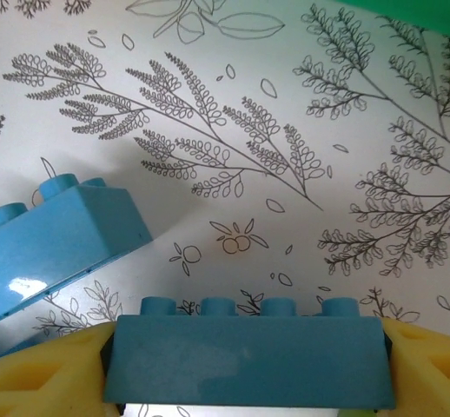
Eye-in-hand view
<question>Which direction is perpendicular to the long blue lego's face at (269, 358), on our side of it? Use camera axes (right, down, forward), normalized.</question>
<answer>x=-0.06, y=-0.32, z=-0.94</answer>
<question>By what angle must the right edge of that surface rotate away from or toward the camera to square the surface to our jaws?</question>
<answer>Turn it 1 degree away from the camera</answer>
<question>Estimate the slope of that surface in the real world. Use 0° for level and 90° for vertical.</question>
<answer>21 degrees</answer>
